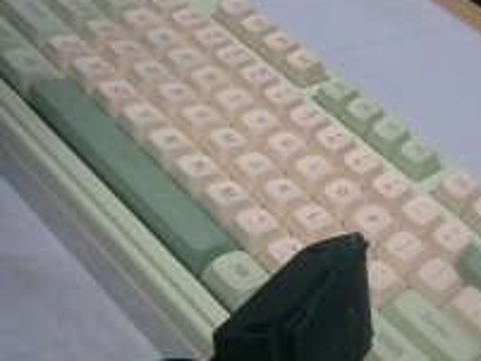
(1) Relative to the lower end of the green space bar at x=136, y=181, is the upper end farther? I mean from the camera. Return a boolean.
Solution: true
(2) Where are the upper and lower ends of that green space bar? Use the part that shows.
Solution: x=42, y=81 and x=214, y=265
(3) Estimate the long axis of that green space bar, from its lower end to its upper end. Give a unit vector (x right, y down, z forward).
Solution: (-0.53, -0.58, 0.63)
